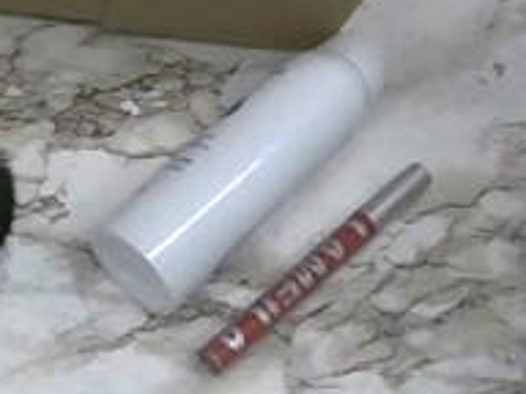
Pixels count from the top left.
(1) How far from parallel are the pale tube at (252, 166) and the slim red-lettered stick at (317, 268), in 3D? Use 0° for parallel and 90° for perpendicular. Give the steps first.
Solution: Ends: right (384, 48); left (119, 285)
Axis, left to right (right, down, forward): [0.65, -0.60, 0.47]
Other ends: right (427, 169); left (205, 367)
Other axis, left to right: [0.69, -0.56, 0.45]
Result: 3 degrees.
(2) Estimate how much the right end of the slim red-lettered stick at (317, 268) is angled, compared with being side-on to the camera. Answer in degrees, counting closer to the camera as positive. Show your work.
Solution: Ends: right (427, 169); left (205, 367)
Axis, left to right (right, down, forward): [0.69, -0.56, 0.45]
Result: -27
